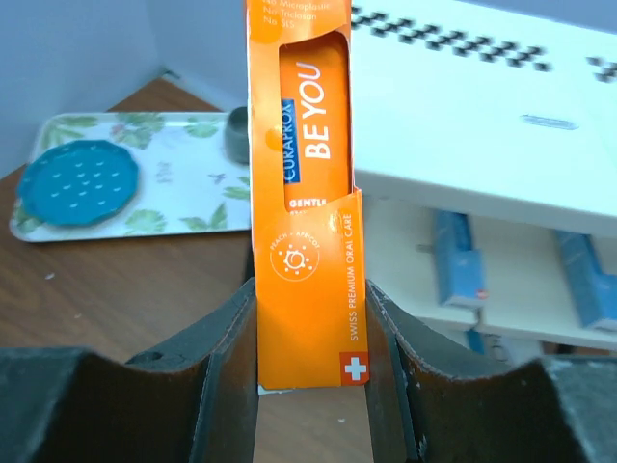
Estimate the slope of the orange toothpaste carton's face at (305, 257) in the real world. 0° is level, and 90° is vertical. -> 27 degrees
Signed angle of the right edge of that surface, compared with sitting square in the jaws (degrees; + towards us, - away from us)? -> -4
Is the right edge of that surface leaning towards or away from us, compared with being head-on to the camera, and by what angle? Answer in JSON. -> {"direction": "away", "degrees": 2}
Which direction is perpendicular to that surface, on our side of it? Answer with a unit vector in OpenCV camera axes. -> [0.04, -0.10, -0.99]
